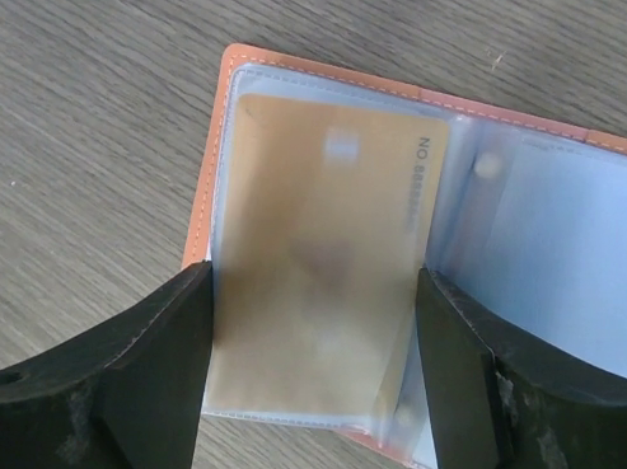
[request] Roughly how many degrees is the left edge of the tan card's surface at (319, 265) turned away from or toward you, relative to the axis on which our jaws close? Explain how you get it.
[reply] Normal (right, down, forward): [0.01, 0.19, -0.98]
Line between the fingertips: [1.00, 0.01, -0.02]
Result: Toward me by 2 degrees
